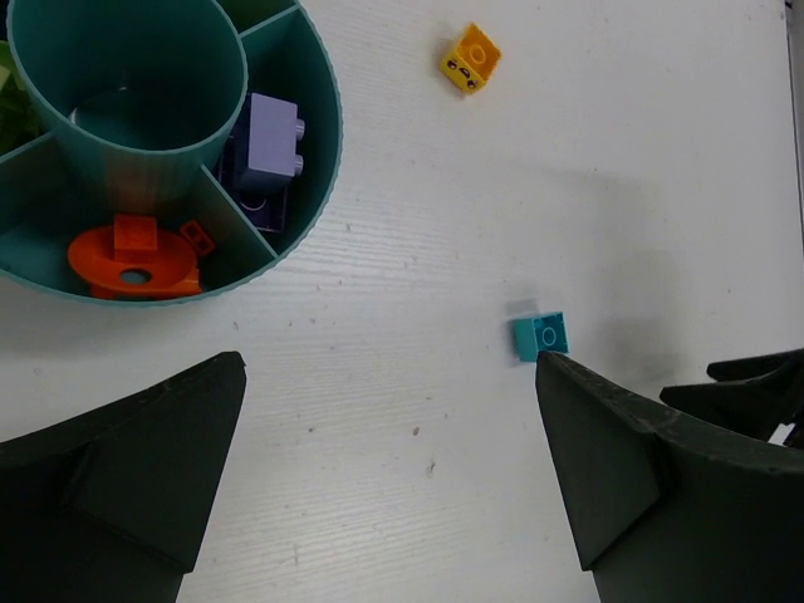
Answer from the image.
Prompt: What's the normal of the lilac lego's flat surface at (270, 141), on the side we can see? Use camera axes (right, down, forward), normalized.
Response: x=0.47, y=-0.05, z=-0.88

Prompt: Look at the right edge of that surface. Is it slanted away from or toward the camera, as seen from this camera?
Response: Away.

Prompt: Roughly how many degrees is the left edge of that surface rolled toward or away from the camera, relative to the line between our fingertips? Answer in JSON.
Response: {"direction": "toward", "degrees": 29}

